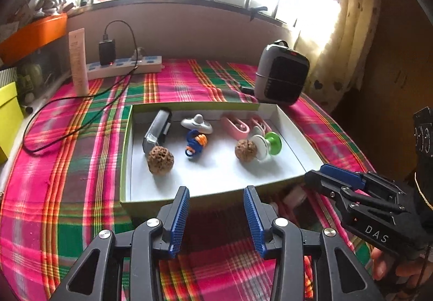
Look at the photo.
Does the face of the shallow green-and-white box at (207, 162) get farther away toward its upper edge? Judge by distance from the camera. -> Yes
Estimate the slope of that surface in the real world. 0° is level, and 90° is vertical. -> 1°
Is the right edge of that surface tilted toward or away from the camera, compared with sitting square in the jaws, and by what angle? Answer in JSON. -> {"direction": "away", "degrees": 10}
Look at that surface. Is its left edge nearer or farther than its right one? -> Nearer
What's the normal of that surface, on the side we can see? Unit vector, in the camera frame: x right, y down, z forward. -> x=0.20, y=-0.67, z=-0.72
